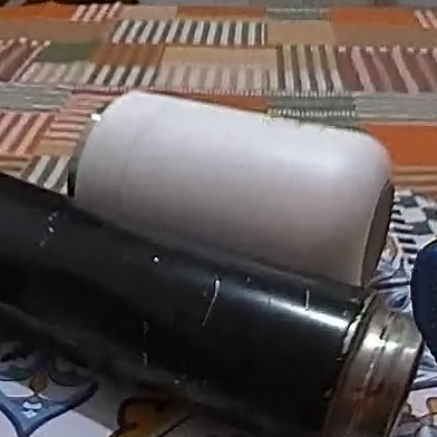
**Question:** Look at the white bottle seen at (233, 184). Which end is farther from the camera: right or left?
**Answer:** The left end.

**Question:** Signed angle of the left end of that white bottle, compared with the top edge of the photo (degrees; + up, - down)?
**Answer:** 13

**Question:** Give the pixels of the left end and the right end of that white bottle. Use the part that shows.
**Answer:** (78, 145) and (388, 218)

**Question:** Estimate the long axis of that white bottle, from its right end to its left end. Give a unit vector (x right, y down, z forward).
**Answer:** x=-0.91, y=-0.24, z=0.33

